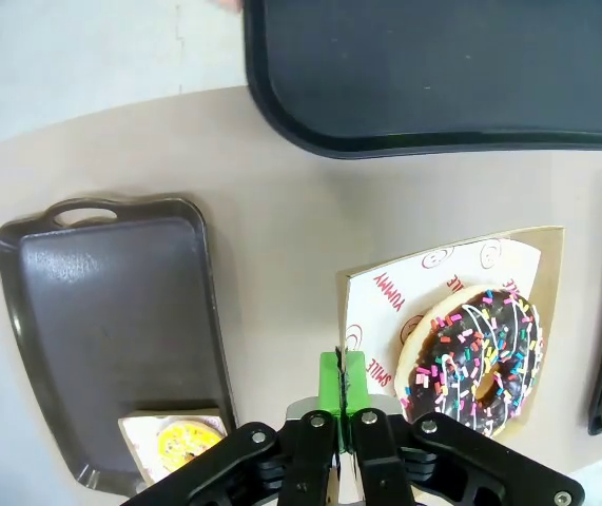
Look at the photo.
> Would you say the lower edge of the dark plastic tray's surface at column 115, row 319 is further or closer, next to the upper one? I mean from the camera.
Further
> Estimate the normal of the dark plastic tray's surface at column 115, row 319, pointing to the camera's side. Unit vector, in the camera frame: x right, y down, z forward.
x=-0.03, y=0.18, z=-0.98
